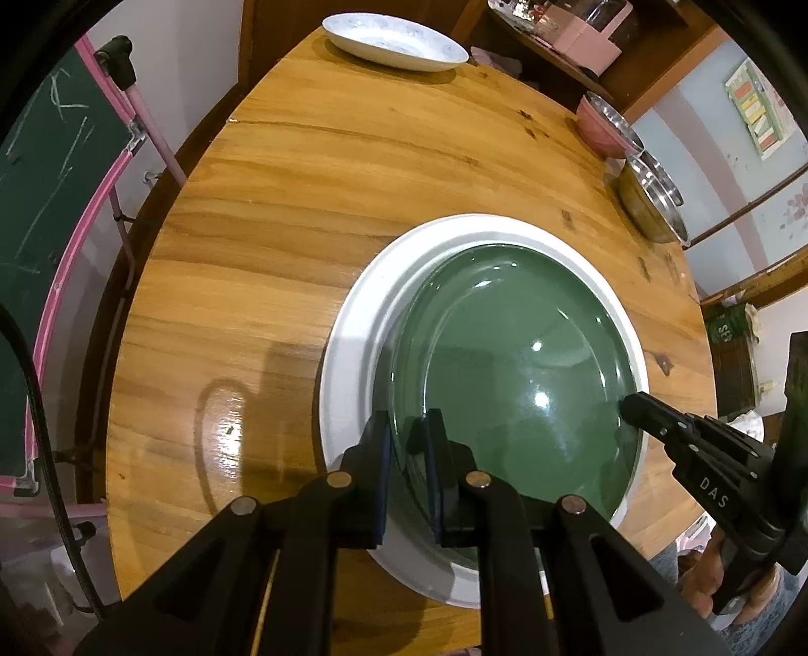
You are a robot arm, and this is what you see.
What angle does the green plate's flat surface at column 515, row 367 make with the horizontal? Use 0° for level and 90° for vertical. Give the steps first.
Normal (right, down, forward): (0.32, -0.18, -0.93)
Up: (0.31, -0.31, -0.90)
Result: 8 deg
